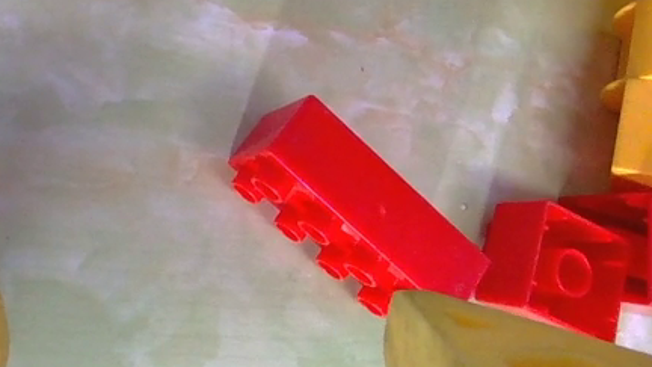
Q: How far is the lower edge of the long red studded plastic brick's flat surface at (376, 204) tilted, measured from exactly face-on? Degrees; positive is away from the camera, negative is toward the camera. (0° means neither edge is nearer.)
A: -3
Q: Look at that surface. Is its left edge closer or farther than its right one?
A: closer
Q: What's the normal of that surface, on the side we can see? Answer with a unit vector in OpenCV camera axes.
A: x=0.48, y=-0.07, z=-0.88
